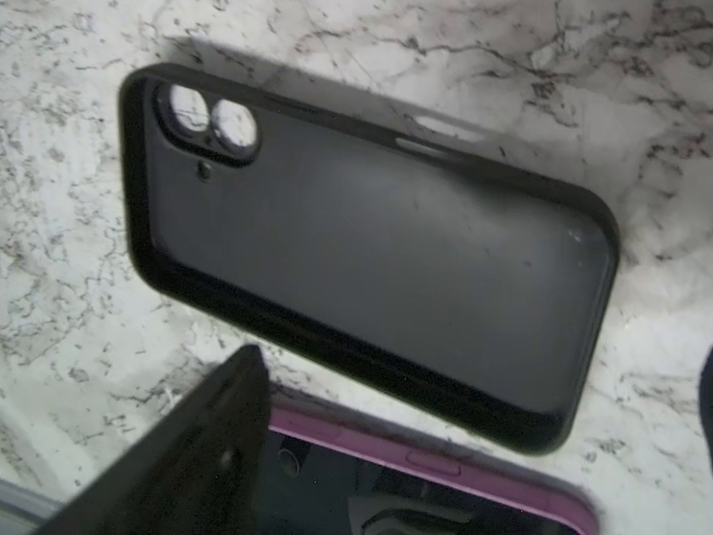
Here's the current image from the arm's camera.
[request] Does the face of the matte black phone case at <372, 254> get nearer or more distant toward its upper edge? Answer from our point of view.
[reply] nearer
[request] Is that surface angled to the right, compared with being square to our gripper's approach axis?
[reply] no
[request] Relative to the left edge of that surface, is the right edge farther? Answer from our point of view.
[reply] no
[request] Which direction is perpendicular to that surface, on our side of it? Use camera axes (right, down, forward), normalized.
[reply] [-0.47, 0.49, -0.73]
